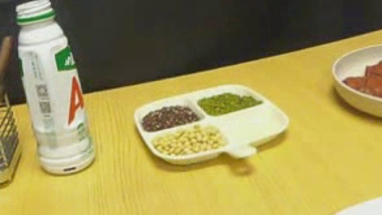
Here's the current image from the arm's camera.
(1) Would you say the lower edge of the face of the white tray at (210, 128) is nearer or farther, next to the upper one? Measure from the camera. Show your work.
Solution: Normal (right, down, forward): [-0.11, -0.89, -0.44]
Result: Nearer.
